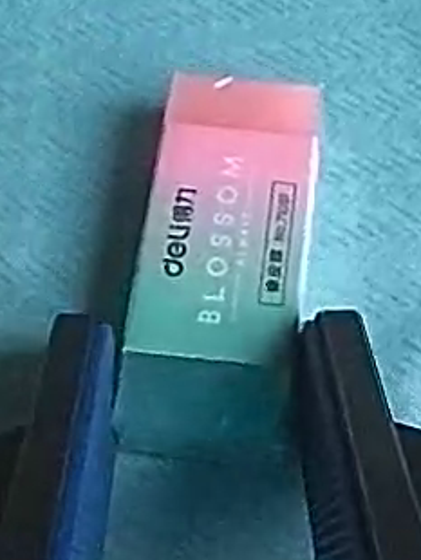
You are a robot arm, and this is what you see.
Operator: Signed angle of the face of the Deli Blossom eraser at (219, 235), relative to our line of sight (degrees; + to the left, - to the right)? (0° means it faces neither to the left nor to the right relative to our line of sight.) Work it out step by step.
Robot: Normal (right, down, forward): (0.01, -0.49, -0.87)
Result: -1
